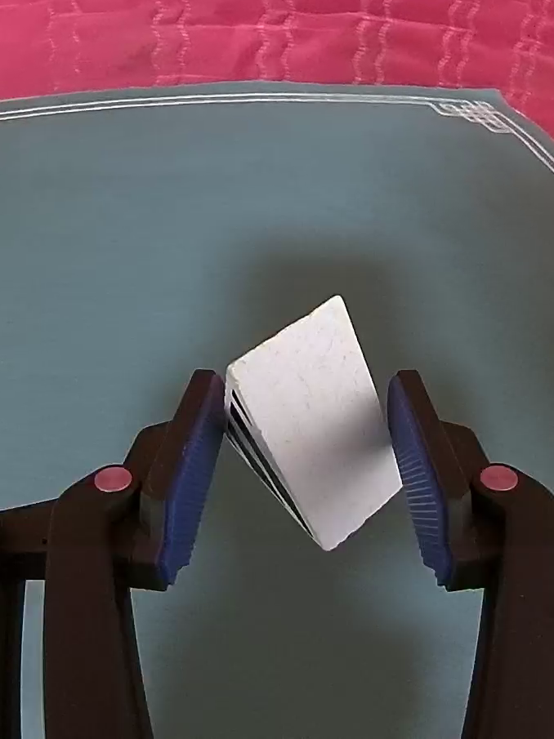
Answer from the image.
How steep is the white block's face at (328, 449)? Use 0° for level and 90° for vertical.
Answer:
57 degrees
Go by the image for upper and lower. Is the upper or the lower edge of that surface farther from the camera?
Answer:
lower
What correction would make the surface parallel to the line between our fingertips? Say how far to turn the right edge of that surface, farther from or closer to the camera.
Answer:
turn it closer to the camera by 33 degrees
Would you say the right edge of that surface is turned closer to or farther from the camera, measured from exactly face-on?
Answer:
farther
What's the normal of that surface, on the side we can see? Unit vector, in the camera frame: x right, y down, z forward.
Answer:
x=0.50, y=0.28, z=-0.82
